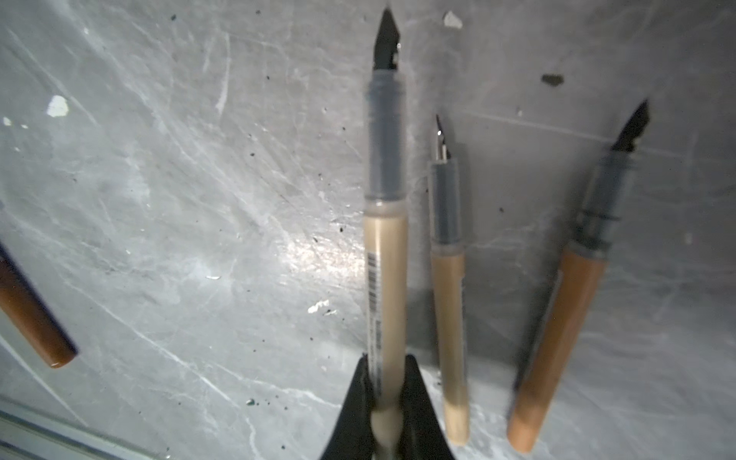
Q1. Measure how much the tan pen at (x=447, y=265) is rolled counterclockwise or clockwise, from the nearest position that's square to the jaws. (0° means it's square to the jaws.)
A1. 5 deg counterclockwise

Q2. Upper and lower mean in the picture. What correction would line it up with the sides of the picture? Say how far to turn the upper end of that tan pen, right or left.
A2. Turn it 3 deg right

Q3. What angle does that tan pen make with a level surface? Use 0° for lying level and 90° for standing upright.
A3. 3 deg

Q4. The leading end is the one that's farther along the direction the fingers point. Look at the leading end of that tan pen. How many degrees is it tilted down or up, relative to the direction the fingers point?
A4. 73 deg up

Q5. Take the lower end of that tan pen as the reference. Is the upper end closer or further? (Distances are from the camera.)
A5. Closer

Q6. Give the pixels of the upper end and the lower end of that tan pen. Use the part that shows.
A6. (x=440, y=116) and (x=457, y=445)

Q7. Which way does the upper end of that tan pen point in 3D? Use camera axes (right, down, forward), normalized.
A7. x=-0.10, y=-0.98, z=-0.19

